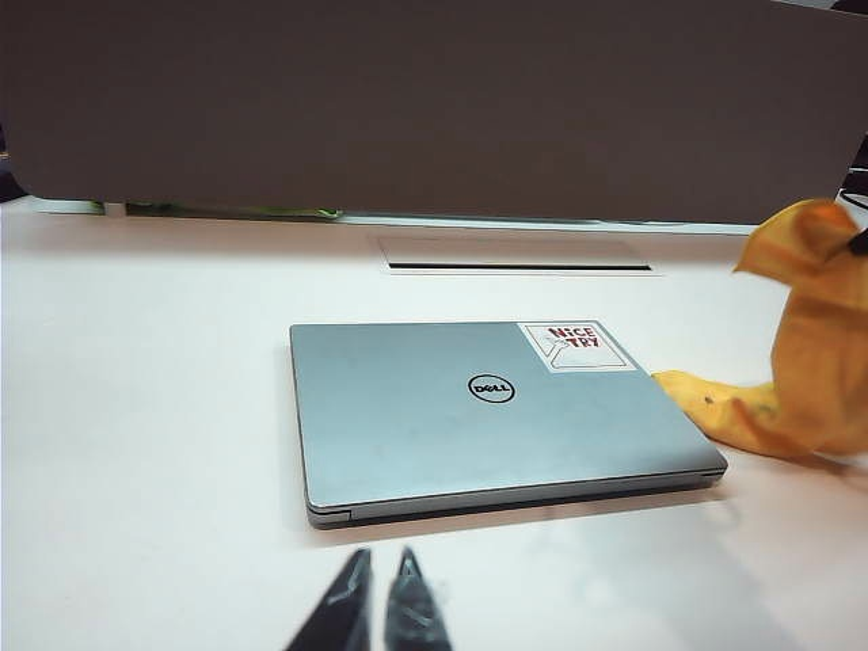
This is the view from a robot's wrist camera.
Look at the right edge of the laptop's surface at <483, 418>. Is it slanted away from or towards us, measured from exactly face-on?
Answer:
away
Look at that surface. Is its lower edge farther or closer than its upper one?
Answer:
closer
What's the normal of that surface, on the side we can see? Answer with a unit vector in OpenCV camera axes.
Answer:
x=0.13, y=-0.85, z=-0.51
